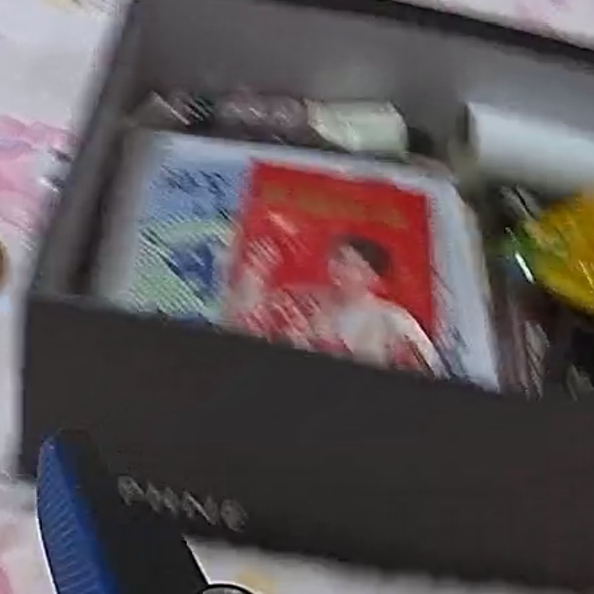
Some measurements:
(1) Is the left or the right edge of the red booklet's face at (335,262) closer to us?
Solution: Left.
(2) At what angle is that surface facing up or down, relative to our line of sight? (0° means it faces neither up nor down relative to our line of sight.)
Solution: Up by 46°.
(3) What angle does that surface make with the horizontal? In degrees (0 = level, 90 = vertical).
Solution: 3°.
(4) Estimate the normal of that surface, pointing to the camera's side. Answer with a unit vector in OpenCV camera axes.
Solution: (0.20, -0.67, -0.72)
